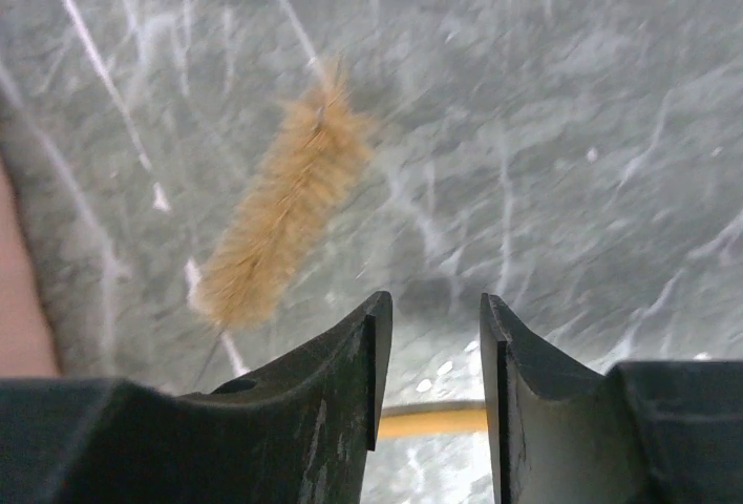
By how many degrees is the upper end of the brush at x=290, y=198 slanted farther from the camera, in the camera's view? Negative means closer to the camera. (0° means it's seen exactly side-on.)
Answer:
-24
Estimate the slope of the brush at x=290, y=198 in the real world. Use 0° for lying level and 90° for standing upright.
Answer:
0°.
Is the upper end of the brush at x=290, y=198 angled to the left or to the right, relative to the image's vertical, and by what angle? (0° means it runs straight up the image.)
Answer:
To the right by 28°.
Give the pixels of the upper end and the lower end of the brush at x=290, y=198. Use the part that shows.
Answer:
x=356, y=73 and x=222, y=328
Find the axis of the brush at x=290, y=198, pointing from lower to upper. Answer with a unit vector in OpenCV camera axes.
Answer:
(0.48, -0.79, -0.38)
